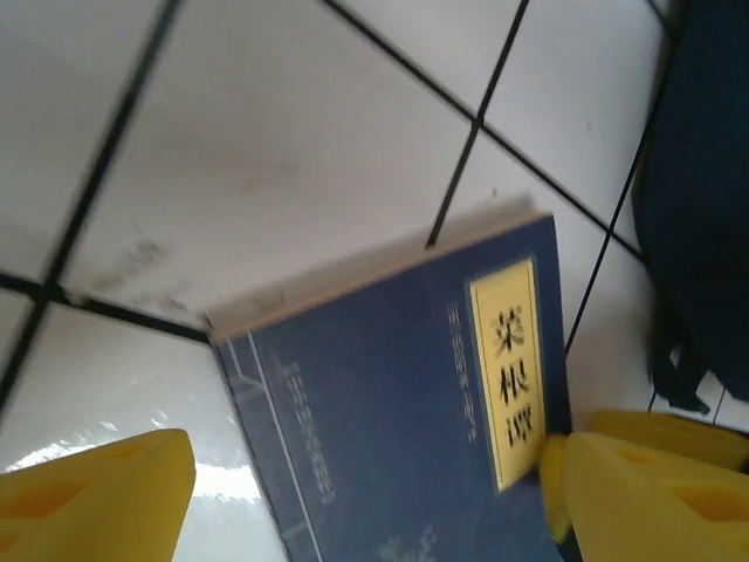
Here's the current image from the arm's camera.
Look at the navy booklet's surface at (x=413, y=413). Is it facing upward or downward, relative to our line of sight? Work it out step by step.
Normal (right, down, forward): (0.52, 0.15, -0.84)
Result: Down
